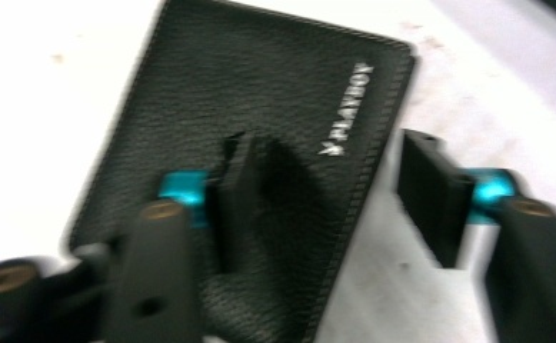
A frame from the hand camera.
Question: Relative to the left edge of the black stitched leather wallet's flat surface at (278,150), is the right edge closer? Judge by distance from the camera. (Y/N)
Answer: Y

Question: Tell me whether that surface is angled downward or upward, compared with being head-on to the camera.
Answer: upward

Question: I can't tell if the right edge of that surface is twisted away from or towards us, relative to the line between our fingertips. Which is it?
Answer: towards us

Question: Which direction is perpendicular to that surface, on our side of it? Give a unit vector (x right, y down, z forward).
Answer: [-0.27, -0.12, -0.96]

